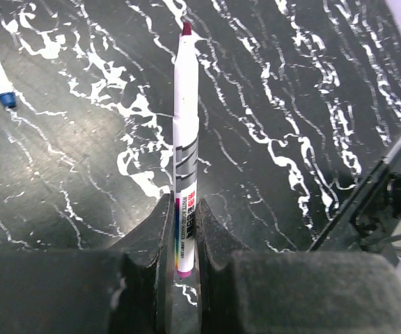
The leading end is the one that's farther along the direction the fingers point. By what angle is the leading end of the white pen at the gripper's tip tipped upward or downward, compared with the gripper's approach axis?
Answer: Up by 73°
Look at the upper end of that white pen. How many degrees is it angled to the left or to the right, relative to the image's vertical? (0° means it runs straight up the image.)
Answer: Right by 1°
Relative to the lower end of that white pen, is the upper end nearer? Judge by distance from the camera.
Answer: Yes
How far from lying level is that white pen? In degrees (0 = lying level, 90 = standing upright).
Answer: 36°
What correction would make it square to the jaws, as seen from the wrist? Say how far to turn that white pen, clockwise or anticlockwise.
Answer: Turn it anticlockwise by 1°
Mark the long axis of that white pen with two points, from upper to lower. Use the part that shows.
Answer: 187,23 and 183,277
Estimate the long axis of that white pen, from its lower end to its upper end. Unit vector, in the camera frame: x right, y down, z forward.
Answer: (0.04, -0.84, -0.54)
